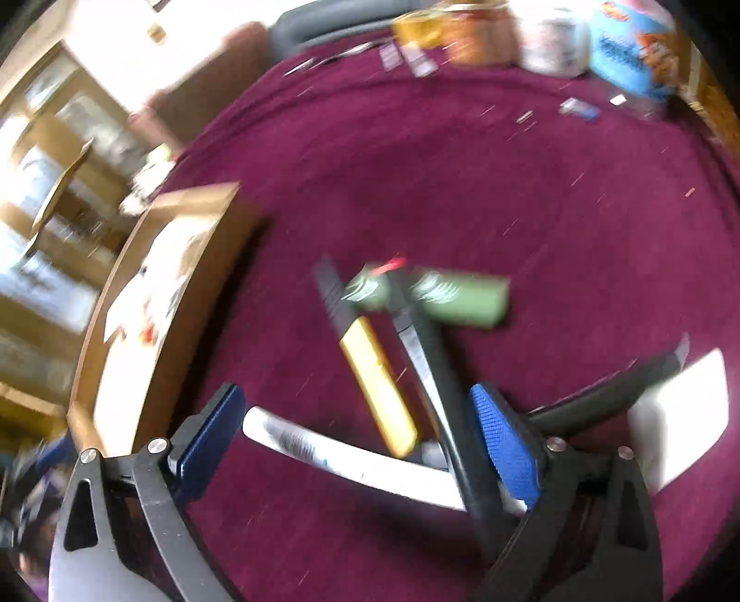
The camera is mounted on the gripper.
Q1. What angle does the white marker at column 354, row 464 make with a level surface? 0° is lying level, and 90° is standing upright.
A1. 2°

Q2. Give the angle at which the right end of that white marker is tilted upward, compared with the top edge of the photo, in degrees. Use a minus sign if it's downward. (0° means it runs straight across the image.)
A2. -19

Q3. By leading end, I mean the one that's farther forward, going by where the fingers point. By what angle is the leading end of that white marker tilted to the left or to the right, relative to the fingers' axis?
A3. 62° to the left

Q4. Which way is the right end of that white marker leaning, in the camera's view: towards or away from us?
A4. towards us

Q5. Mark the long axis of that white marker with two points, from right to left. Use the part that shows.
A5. column 469, row 493 and column 244, row 417

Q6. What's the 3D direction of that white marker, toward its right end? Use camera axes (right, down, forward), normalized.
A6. (0.91, 0.09, -0.41)

